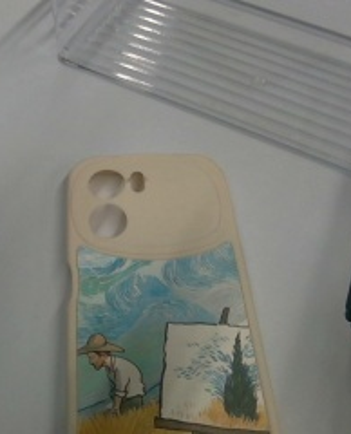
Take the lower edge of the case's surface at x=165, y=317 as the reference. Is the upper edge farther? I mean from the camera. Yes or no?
Yes.
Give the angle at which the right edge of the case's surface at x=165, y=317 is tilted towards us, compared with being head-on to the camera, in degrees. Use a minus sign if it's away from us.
-8
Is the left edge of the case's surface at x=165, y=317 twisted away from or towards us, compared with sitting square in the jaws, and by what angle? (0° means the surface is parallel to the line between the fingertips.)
Towards by 2 deg.
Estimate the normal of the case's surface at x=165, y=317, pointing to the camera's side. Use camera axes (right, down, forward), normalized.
[0.16, -0.50, -0.85]
